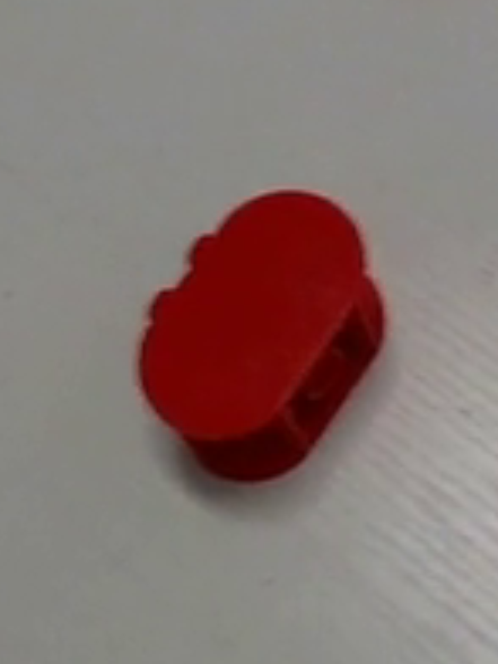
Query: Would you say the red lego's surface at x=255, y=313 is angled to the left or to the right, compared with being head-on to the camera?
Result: to the left
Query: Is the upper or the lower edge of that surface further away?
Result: the upper edge
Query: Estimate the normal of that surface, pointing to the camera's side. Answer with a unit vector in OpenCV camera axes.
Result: [-0.21, -0.41, -0.89]
